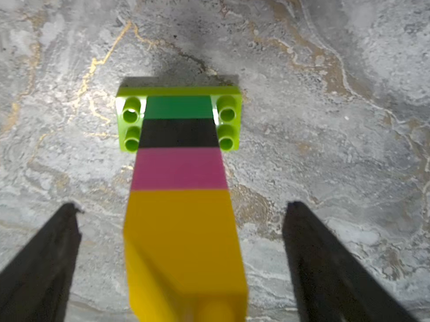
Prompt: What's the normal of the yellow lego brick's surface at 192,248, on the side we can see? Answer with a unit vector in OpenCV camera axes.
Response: [0.05, -0.66, -0.75]

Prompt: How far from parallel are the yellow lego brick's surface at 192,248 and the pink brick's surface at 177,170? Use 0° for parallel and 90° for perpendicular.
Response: 7°.

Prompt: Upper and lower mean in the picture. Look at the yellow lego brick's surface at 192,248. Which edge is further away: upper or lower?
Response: The upper edge.

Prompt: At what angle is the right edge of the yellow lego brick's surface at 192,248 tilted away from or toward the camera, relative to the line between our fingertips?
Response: Toward the camera by 1°.

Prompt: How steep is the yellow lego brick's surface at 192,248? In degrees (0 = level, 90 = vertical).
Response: 80°.

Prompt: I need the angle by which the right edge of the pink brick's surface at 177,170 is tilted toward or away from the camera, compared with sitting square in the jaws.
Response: 0°.

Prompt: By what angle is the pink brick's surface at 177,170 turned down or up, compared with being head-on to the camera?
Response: Up by 47°.

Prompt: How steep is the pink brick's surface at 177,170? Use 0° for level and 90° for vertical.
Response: 87°.

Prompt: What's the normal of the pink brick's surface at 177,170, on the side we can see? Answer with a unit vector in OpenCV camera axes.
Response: [0.05, -0.75, -0.66]

